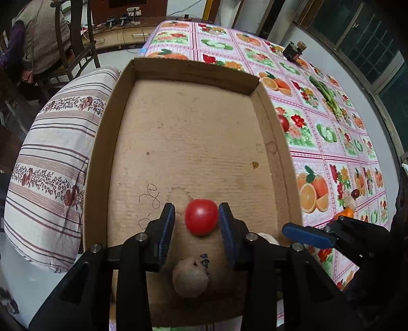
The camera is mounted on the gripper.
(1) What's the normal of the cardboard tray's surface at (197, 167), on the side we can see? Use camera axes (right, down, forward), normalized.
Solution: x=0.27, y=-0.37, z=-0.89
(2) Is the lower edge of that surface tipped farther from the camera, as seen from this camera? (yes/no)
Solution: No
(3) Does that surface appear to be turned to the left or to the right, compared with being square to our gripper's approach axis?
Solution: Right
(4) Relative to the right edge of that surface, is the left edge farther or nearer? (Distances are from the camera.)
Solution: Nearer
